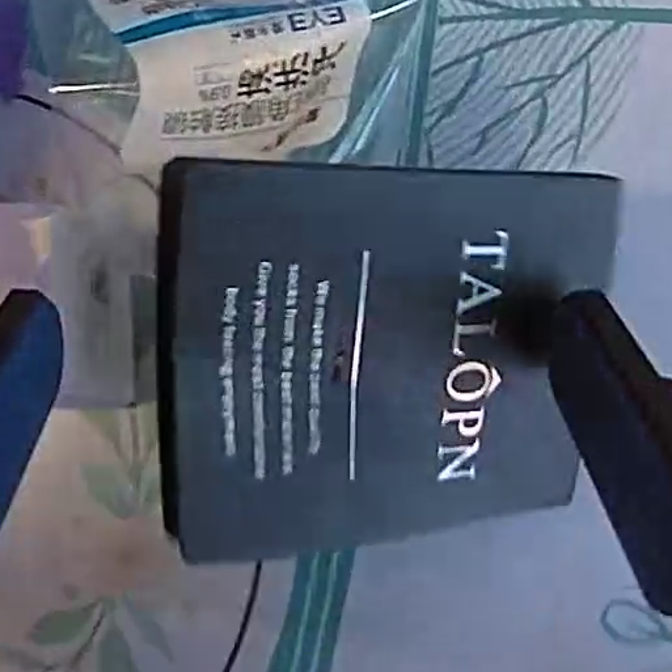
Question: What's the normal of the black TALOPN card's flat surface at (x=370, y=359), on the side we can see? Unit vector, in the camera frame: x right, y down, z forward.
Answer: x=0.28, y=0.31, z=-0.91

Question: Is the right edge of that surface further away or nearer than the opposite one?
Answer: further away

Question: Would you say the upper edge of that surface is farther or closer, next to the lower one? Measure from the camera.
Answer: closer

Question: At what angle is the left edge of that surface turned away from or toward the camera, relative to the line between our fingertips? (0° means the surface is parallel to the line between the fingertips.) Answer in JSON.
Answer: {"direction": "toward", "degrees": 14}

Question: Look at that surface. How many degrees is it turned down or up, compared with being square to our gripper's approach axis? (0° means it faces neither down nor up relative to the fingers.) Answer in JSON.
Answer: {"direction": "up", "degrees": 14}

